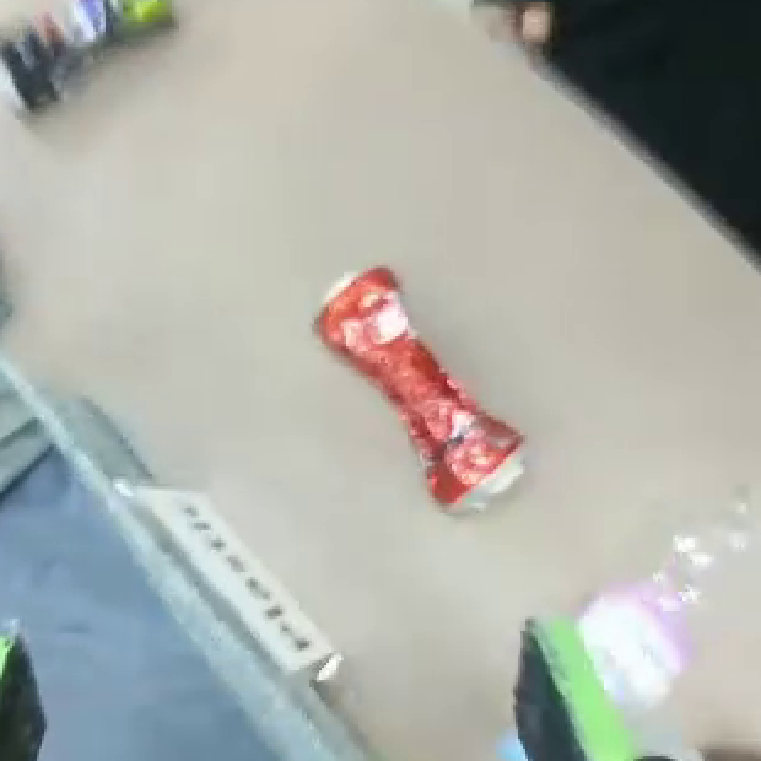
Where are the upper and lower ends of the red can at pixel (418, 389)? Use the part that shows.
(337, 283) and (497, 496)
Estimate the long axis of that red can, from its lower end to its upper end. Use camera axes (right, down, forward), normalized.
(-0.57, -0.76, 0.30)
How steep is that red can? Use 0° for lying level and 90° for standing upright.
0 deg
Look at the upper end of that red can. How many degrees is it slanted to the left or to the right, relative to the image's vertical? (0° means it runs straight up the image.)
37 deg left
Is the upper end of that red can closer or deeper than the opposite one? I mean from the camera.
deeper
